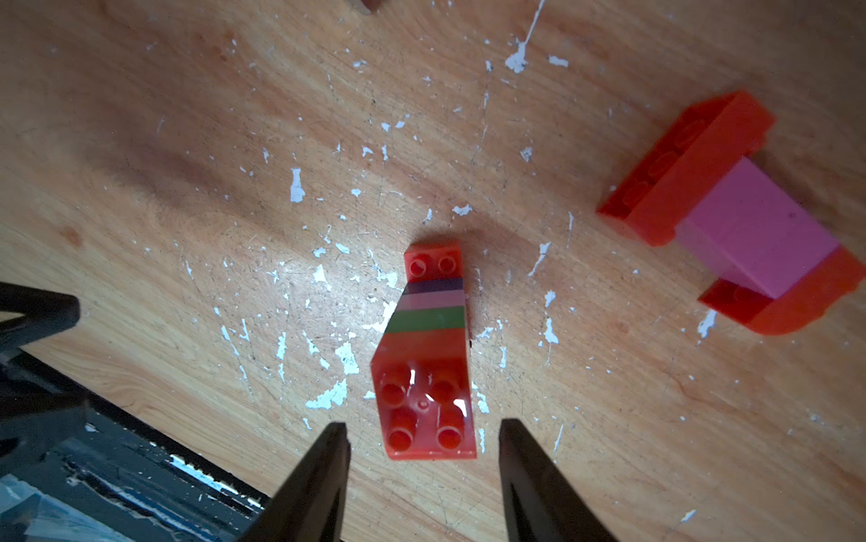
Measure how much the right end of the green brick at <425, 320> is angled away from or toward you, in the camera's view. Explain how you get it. Ends: right <465, 316>; left <384, 324>
Axis, left to right (right, down, forward): [0.99, -0.10, -0.02]
Result: toward by 3 degrees
